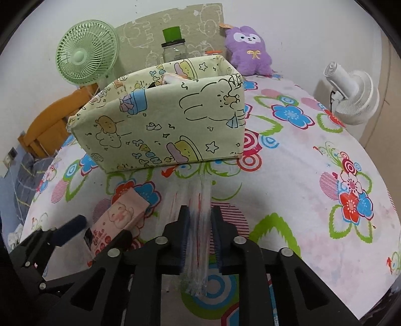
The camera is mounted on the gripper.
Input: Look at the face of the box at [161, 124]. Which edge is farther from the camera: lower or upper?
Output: The lower edge
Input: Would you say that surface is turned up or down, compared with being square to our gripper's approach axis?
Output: Down
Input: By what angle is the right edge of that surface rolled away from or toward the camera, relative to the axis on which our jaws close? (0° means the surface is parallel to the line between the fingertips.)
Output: 1° away from the camera
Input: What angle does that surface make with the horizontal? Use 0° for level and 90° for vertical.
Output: 88°
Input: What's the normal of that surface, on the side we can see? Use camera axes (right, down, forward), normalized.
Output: (0.02, 0.75, -0.66)
